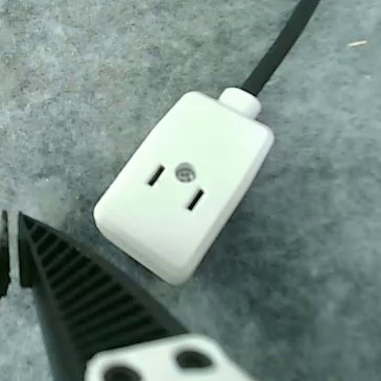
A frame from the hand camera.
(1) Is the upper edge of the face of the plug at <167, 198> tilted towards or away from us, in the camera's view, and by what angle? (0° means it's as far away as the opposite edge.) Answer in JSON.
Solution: {"direction": "away", "degrees": 11}
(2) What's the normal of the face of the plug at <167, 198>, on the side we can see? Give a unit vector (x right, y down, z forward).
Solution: [0.08, -0.22, -0.97]
